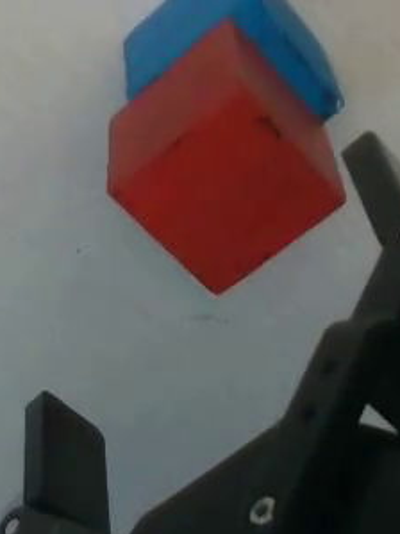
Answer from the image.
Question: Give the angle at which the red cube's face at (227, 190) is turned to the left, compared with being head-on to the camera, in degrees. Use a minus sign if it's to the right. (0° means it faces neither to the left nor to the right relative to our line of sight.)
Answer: -6

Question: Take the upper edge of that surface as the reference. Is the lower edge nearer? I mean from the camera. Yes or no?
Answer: No.

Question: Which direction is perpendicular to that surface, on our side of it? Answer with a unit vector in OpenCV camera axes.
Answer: [0.07, 0.53, -0.85]

